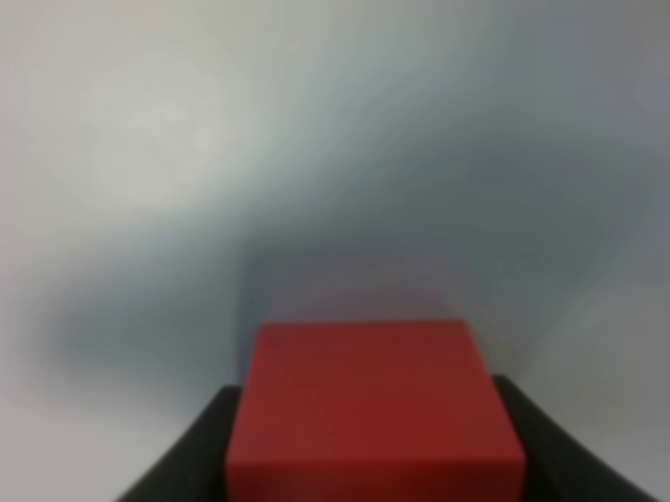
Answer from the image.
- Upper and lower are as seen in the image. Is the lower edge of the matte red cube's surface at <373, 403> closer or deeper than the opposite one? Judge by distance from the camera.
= closer
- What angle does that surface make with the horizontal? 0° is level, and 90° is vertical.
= 87 degrees
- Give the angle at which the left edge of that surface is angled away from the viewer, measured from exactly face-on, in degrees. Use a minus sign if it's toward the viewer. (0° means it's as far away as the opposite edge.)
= -3
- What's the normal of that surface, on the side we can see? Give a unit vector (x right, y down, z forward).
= (0.00, -0.92, -0.39)
